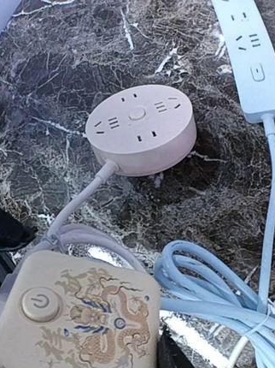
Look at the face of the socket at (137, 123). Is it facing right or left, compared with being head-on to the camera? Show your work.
Normal (right, down, forward): x=-0.22, y=-0.51, z=-0.83
Result: left
